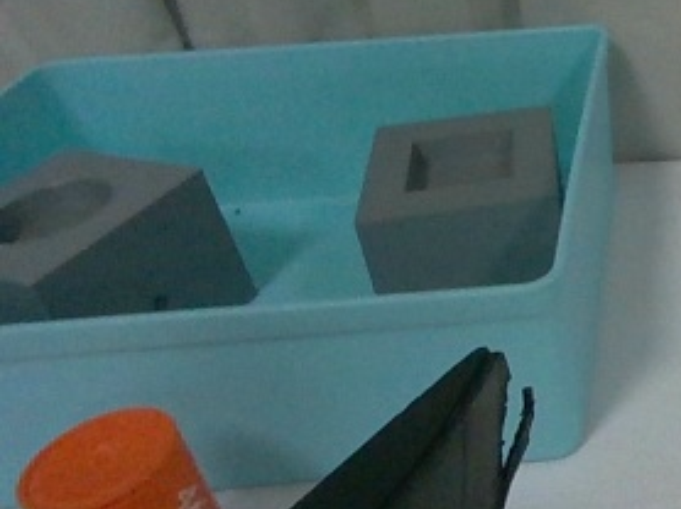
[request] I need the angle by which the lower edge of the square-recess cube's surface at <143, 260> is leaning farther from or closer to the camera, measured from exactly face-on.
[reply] farther by 14 deg
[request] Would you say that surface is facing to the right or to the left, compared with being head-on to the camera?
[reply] right
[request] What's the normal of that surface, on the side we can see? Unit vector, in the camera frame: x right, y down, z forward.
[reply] [0.74, 0.17, -0.64]
